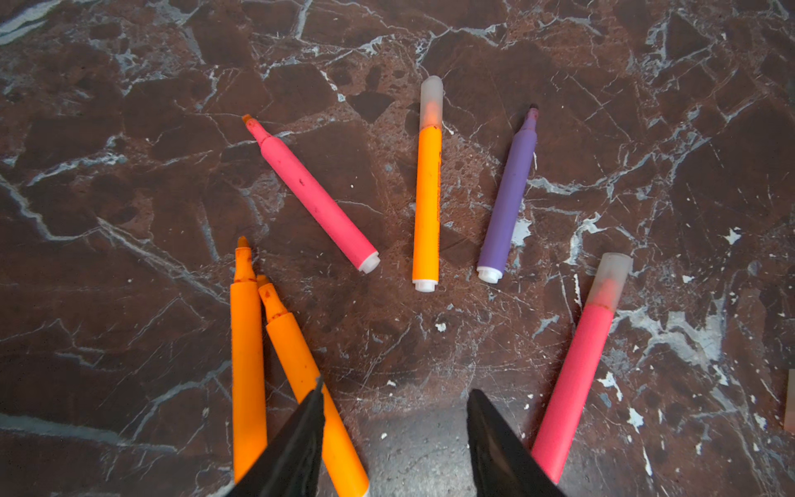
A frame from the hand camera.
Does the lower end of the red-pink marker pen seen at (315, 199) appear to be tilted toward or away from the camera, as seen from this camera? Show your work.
Ends: lower (374, 269); upper (245, 115)
Axis, upper to lower (right, down, forward): x=0.67, y=0.73, z=-0.08
Result: toward
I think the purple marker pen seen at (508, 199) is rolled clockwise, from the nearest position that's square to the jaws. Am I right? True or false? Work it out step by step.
Ends: upper (535, 105); lower (486, 282)
Axis, lower to upper (right, down, forward): x=0.35, y=-0.91, z=0.21
Fingers: x=-0.02, y=-0.45, z=0.89
Result: true
